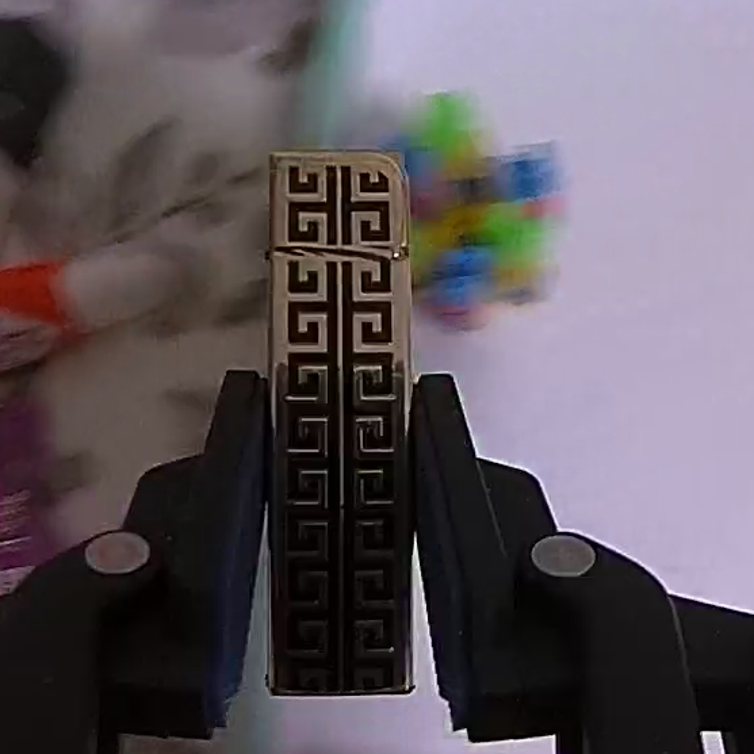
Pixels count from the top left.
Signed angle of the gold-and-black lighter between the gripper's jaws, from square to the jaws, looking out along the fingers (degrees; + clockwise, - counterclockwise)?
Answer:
-2
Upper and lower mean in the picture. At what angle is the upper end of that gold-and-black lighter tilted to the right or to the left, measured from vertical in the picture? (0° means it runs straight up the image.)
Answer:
To the left by 2°
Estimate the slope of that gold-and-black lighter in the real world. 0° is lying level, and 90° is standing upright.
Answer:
13°
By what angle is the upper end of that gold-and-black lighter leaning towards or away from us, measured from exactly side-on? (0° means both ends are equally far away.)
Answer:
Towards us by 3°
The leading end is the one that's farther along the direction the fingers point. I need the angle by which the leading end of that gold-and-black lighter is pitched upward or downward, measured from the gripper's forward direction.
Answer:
Upward by 61°
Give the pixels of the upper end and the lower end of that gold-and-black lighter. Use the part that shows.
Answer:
[329, 150] and [349, 698]
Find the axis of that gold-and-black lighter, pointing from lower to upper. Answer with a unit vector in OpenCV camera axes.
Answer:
(-0.04, -1.00, 0.01)
